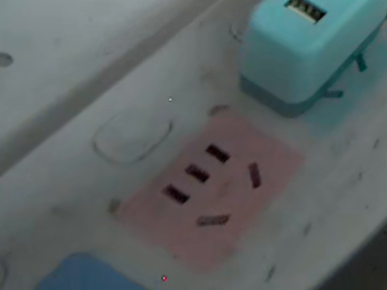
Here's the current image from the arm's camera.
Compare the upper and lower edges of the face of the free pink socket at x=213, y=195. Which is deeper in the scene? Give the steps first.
Normal (right, down, forward): x=-0.05, y=-0.39, z=-0.92
Result: upper

